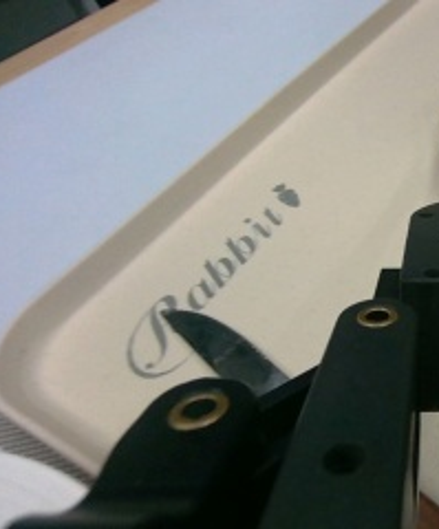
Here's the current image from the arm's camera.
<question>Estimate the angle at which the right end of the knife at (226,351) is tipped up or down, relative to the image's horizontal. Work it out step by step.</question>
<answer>Ends: right (280,389); left (167,310)
Result: 35 deg down</answer>
